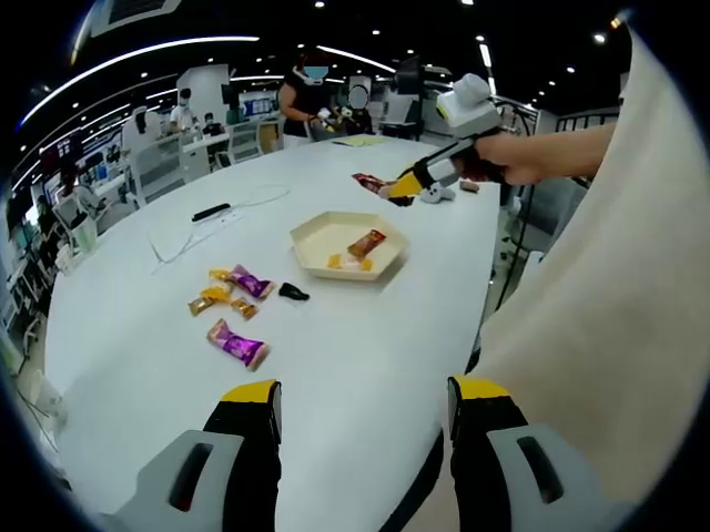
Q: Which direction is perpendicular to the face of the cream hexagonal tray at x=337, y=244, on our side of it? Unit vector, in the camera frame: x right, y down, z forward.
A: (0.02, -0.78, -0.63)
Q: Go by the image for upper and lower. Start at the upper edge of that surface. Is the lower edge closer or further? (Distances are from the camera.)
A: closer
